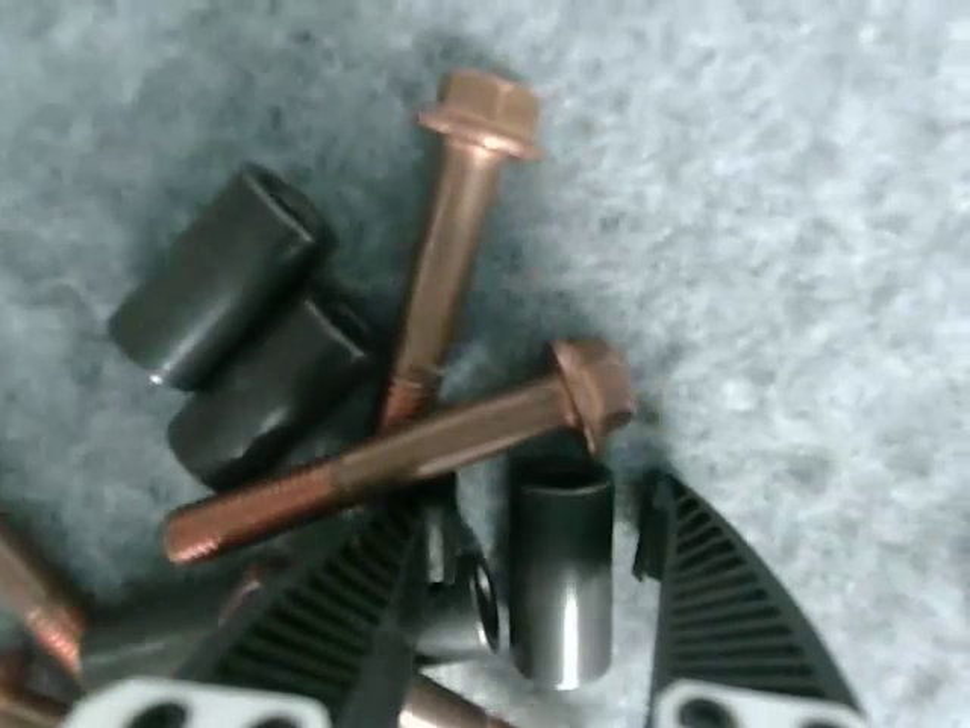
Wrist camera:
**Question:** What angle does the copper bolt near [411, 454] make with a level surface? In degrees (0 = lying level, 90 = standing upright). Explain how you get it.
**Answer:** Ends: left [164, 546]; right [628, 374]
Axis, right to left (right, down, forward): x=-0.93, y=0.35, z=0.12
Up: x=-0.06, y=0.22, z=-0.97
Result: 1°

